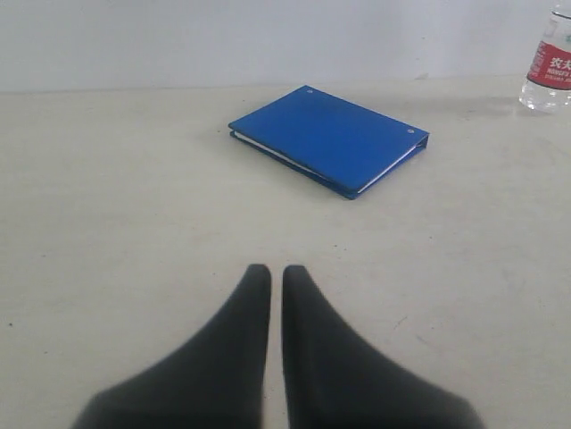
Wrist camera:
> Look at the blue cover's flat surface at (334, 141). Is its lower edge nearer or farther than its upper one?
Nearer
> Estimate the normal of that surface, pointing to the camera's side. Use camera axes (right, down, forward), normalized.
(0.01, -0.77, -0.64)
